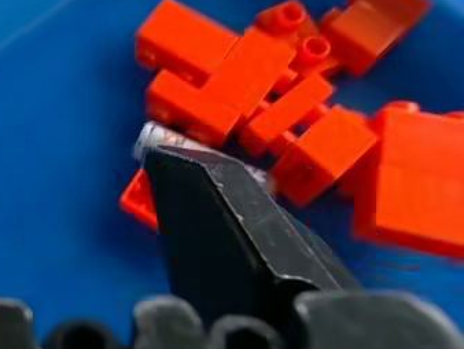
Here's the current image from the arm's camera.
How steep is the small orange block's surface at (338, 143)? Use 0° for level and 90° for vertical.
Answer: 1 degree
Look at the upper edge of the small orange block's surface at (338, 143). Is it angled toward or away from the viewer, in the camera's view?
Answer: away
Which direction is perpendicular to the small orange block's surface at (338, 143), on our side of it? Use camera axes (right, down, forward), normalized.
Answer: x=0.19, y=-0.31, z=-0.93
